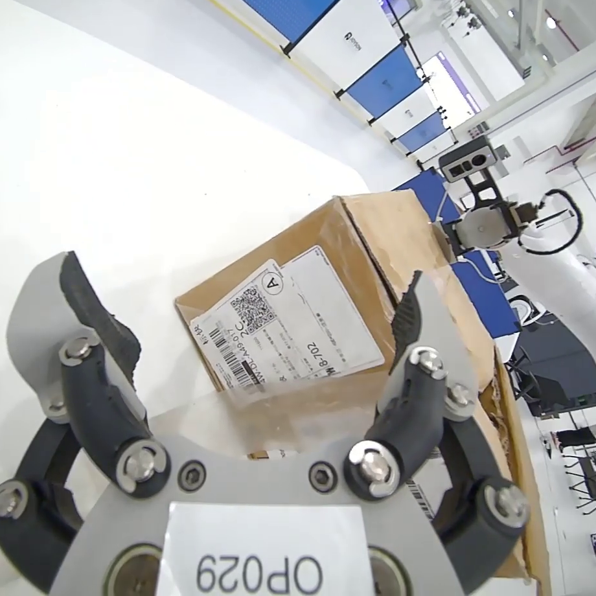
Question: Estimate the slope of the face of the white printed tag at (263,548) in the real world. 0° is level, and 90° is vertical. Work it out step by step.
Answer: Normal (right, down, forward): [0.13, -0.67, -0.73]
Up: [0.77, -0.37, -0.52]
Result: 43°.

